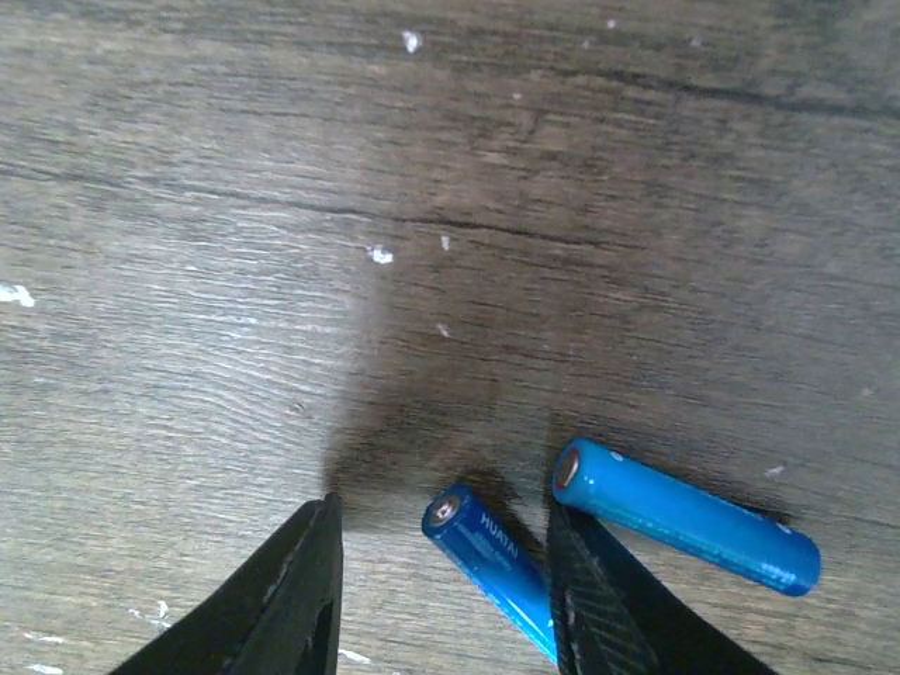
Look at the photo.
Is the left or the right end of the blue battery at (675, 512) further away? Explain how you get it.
Ends: right (819, 576); left (557, 461)
Axis, left to right (right, down, forward): [0.91, 0.41, 0.10]
Result: right
